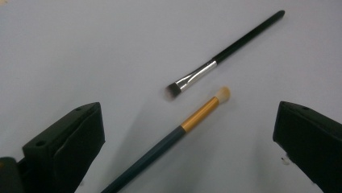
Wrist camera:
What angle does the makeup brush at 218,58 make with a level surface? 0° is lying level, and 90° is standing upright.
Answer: 3°
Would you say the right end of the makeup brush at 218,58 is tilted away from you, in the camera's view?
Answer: Yes
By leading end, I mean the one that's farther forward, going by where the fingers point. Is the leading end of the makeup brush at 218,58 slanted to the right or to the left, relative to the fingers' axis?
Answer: To the right
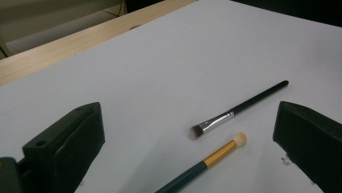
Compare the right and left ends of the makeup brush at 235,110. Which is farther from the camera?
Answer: The right end
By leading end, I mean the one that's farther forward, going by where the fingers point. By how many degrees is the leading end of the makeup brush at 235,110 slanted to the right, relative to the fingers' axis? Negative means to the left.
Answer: 60
